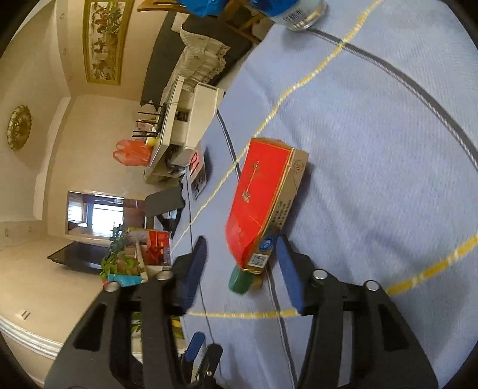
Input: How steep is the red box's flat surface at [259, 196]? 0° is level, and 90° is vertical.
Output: 2°
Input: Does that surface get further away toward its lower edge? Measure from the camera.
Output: no
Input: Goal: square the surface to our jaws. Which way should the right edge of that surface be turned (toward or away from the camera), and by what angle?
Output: turn it away from the camera by 56°
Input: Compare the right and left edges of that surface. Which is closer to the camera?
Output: the right edge
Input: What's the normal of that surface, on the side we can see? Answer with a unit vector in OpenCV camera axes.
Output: x=-0.83, y=-0.15, z=-0.53
